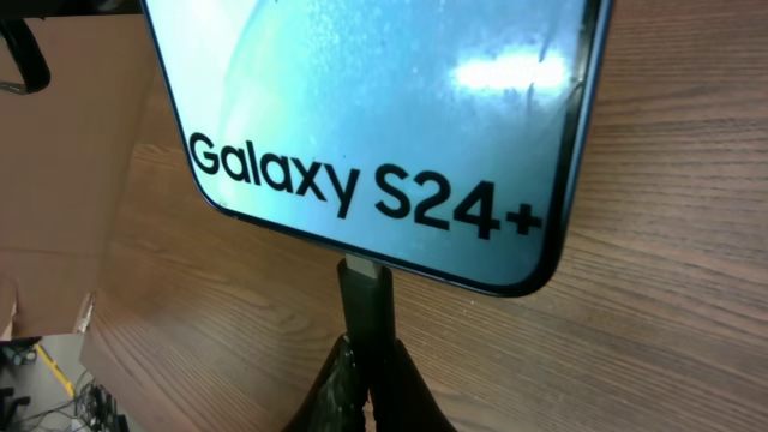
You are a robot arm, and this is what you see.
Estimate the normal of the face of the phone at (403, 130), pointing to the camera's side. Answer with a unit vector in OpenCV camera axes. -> [-0.43, 0.40, -0.81]
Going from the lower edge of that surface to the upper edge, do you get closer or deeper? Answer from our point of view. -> Closer
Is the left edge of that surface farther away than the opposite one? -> Yes
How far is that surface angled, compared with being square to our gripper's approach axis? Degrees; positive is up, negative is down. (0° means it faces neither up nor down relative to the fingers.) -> -2
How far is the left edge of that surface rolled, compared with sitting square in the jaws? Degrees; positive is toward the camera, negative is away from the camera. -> -25
